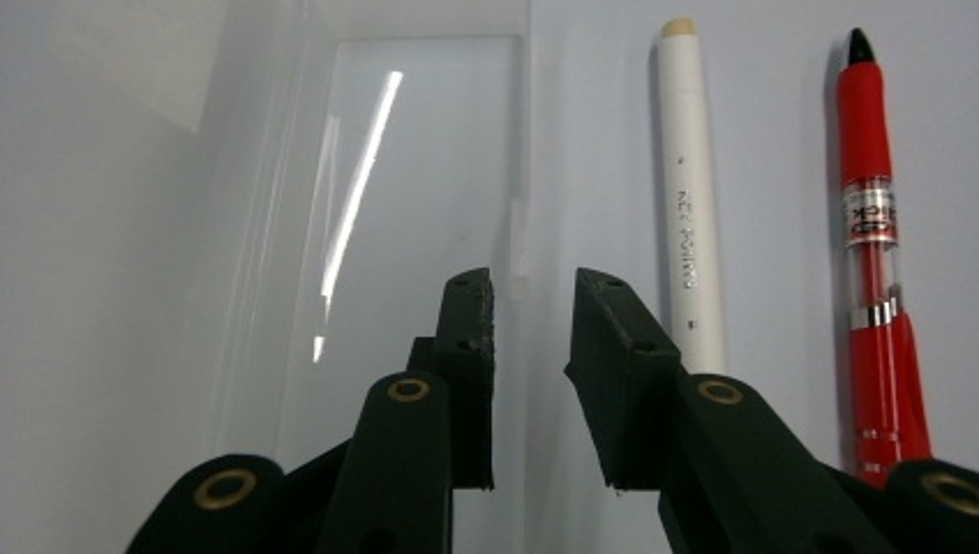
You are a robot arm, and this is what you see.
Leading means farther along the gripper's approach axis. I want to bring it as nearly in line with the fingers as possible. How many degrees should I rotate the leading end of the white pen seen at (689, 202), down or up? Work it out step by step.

Ends: upper (677, 19); lower (699, 372)
Axis, lower to upper (right, down, forward): (0.06, -0.95, 0.29)
Fingers: (0.00, -0.30, 0.95)
Result: turn it 55 degrees down

